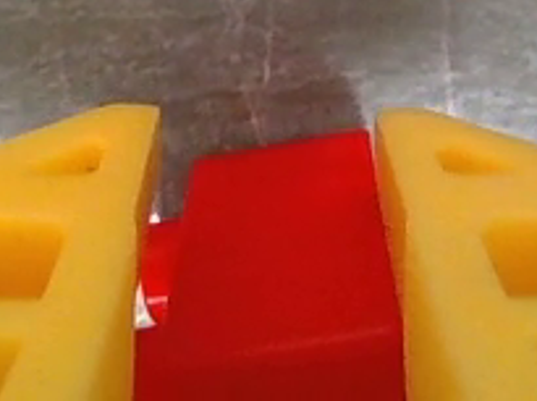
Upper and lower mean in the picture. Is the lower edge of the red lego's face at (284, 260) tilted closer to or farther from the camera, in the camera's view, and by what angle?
closer by 59°

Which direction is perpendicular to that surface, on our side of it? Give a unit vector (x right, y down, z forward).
x=-0.10, y=-0.87, z=-0.47

